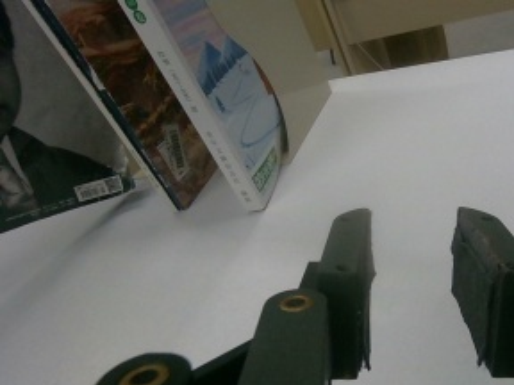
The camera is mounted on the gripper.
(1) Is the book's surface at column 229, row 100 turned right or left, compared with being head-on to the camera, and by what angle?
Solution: Right by 54°.
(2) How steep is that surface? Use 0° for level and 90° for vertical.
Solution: 88°.
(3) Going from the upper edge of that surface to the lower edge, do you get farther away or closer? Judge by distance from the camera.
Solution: Closer.
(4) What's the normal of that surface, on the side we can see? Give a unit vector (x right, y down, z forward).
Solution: (0.82, -0.12, -0.56)
